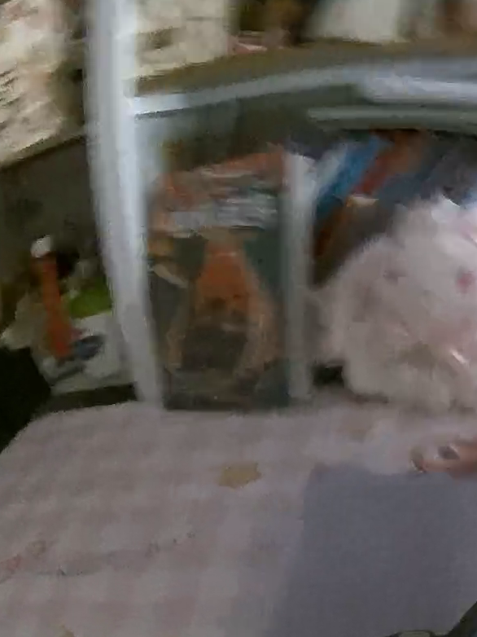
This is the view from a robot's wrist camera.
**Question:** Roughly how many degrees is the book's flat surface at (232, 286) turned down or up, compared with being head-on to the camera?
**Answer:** 3° down

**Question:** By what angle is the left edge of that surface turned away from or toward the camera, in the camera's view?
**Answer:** 35° away from the camera

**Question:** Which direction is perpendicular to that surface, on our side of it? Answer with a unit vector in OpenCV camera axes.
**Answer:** [-0.56, 0.10, -0.82]

